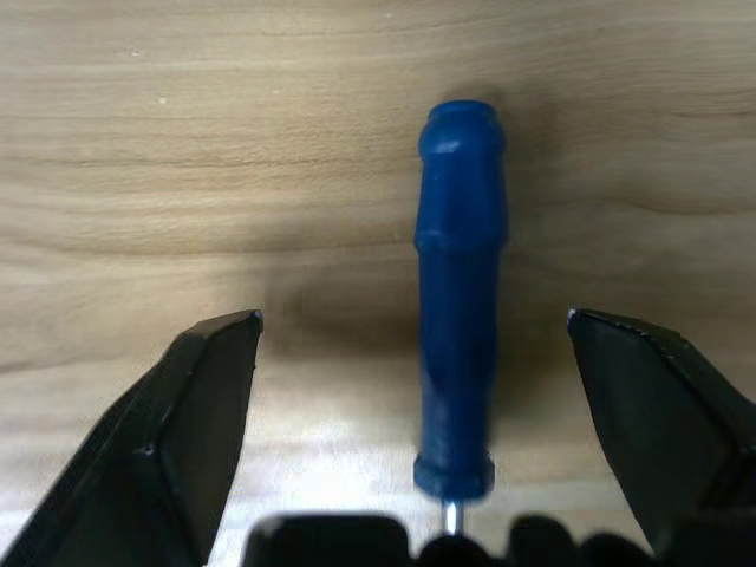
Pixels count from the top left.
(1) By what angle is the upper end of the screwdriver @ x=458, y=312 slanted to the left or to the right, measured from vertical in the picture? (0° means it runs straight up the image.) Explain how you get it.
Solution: Ends: upper x=467, y=100; lower x=448, y=534
Result: to the right by 3°
